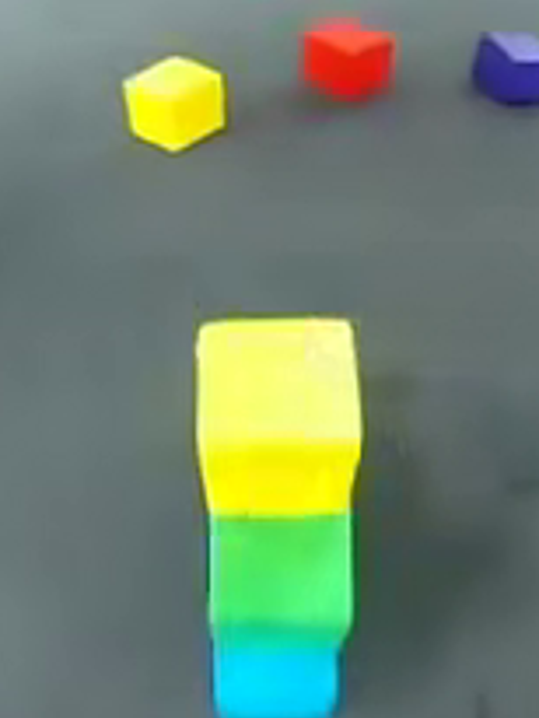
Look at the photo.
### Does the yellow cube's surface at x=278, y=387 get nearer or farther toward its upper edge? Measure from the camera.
Farther.

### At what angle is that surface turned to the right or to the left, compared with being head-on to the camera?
1° to the left.

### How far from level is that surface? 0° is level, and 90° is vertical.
1°.

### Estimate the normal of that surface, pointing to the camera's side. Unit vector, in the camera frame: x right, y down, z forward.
[-0.02, -0.58, -0.82]

